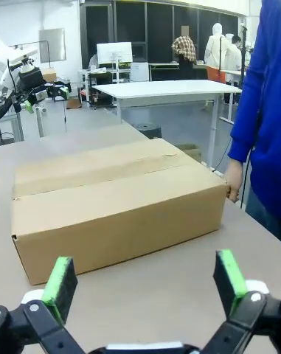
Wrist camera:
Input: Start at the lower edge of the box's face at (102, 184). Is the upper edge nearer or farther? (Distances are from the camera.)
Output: Farther.
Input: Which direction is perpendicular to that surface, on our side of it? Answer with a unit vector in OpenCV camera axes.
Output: [-0.02, -0.88, -0.47]
